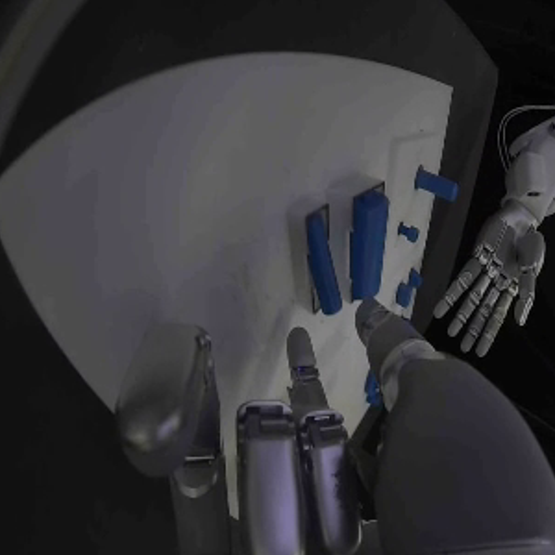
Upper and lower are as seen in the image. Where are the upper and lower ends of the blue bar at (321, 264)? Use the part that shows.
(312, 212) and (331, 314)
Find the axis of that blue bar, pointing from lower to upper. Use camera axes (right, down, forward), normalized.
(-0.30, -0.92, -0.26)
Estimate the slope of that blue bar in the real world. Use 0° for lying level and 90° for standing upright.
17 deg
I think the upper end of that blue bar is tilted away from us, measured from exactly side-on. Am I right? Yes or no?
no
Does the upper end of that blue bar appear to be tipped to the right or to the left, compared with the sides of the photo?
to the left
